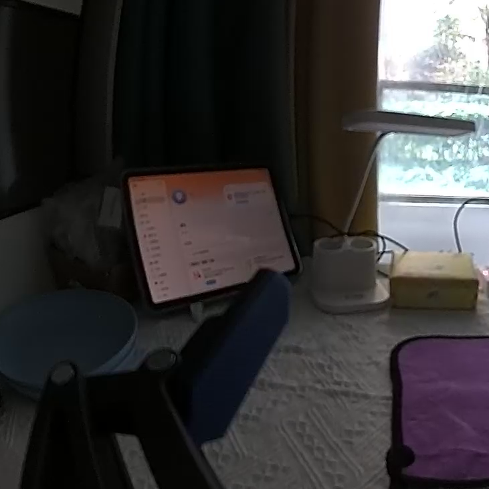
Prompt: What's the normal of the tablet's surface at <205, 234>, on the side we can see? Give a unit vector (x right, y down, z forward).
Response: (0.41, -0.20, -0.89)

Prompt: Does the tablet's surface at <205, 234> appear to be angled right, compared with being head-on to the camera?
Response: yes

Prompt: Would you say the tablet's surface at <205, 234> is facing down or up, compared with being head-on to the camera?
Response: up

